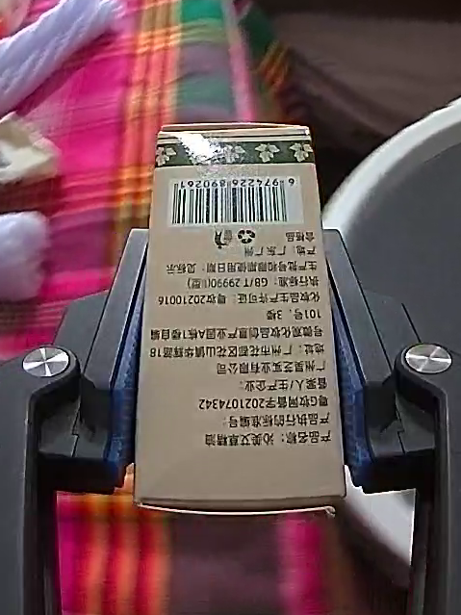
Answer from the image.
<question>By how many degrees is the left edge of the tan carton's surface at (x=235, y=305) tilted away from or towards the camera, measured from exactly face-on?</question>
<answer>away by 1°</answer>
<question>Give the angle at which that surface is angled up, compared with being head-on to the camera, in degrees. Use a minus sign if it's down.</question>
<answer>23</answer>
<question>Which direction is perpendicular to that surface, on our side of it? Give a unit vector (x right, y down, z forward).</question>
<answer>(-0.02, -0.39, -0.92)</answer>
